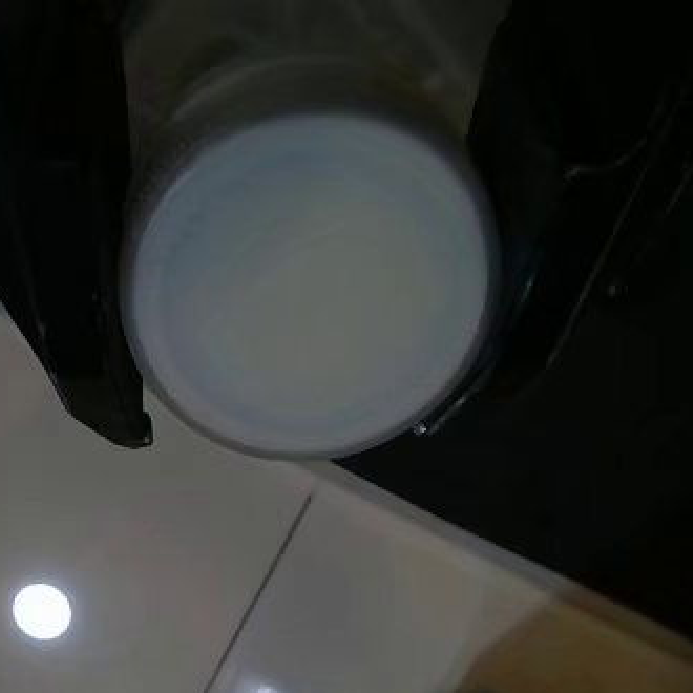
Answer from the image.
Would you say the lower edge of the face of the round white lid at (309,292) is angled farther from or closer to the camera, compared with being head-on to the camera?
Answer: farther from the camera
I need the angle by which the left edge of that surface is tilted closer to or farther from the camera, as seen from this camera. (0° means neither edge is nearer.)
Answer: closer to the camera by 6 deg
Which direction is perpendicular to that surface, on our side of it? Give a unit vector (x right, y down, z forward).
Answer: [0.14, 0.42, -0.90]
